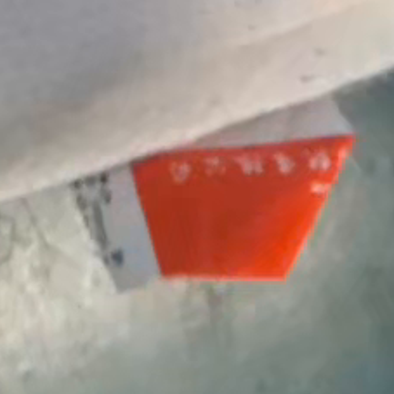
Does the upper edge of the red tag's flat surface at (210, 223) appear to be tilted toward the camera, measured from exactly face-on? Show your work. Normal (right, down, forward): x=0.21, y=0.44, z=-0.87
Result: yes
